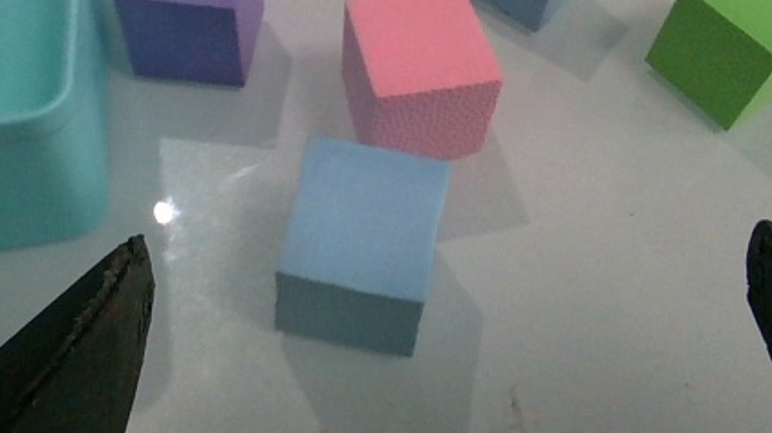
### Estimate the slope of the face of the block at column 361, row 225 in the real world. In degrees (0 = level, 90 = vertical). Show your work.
Normal (right, down, forward): (0.09, -0.47, -0.88)
Up: (0.09, -0.49, -0.87)
Result: 1°.

